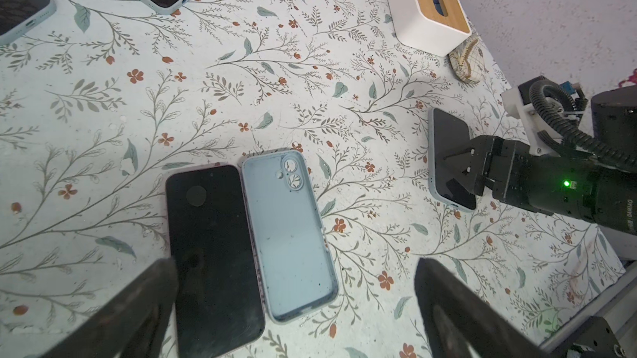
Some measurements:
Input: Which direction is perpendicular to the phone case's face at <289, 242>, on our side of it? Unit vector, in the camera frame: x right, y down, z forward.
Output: (0.37, -0.26, -0.89)
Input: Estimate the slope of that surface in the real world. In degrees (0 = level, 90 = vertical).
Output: 3 deg.
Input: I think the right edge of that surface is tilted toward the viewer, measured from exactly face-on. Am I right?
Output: No.
